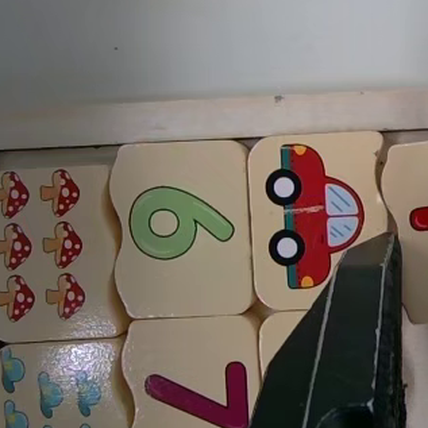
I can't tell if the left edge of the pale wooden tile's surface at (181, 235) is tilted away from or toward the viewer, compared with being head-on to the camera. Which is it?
Away from the viewer
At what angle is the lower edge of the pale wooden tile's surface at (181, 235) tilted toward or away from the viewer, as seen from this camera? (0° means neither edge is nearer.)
3 degrees away from the viewer
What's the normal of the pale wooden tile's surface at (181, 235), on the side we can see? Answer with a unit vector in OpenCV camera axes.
[-0.36, 0.02, -0.93]
